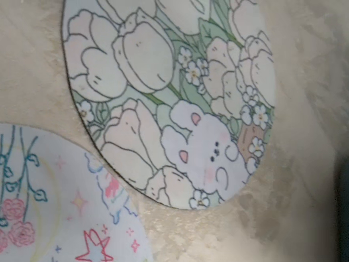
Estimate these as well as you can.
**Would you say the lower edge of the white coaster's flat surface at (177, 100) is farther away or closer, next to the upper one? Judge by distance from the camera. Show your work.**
Normal (right, down, forward): (0.64, -0.29, -0.71)
Result: Closer

